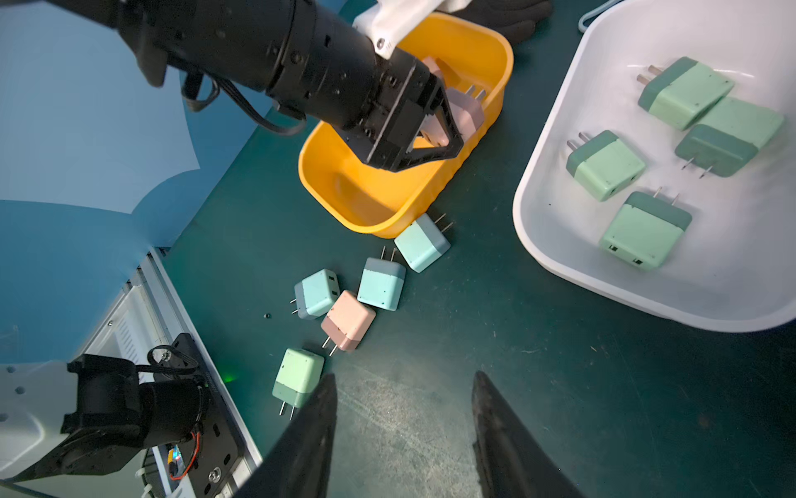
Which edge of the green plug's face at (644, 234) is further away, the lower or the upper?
upper

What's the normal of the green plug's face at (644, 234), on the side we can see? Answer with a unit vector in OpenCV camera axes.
(-0.43, -0.26, -0.86)

